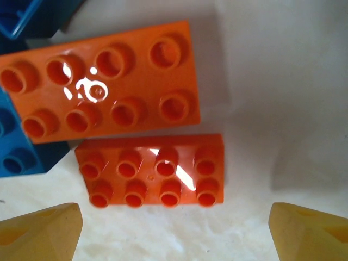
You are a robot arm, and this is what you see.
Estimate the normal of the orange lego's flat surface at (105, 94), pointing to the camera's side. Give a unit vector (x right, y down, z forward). (-0.08, 0.40, -0.91)
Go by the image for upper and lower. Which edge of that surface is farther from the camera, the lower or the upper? the lower edge
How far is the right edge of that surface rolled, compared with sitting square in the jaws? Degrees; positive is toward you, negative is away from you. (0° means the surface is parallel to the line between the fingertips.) 5
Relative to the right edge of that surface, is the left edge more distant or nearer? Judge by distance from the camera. more distant
